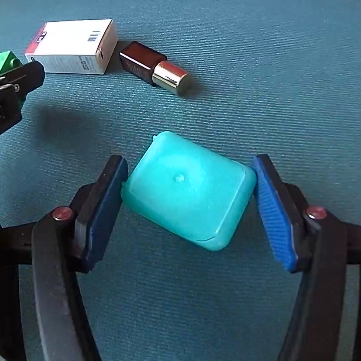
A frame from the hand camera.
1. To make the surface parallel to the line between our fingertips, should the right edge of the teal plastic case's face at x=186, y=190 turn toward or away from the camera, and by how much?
turn it away from the camera by 3 degrees
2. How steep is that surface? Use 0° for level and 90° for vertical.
4 degrees
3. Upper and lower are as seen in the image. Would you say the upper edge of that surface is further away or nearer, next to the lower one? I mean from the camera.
further away
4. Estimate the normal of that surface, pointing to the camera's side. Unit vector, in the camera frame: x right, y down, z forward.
x=-0.07, y=-0.32, z=-0.94
